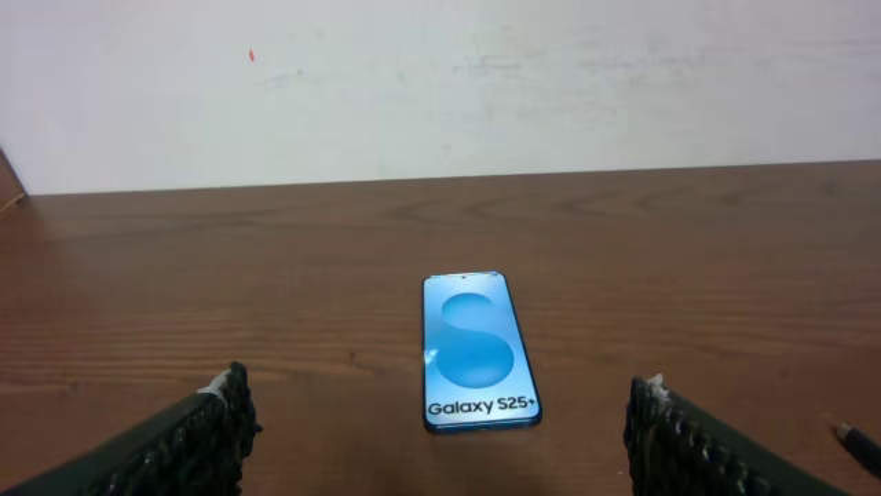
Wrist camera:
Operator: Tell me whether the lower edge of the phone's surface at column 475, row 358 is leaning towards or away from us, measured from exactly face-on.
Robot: Towards.
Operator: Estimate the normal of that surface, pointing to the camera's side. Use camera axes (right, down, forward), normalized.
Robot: x=-0.05, y=-0.85, z=-0.53
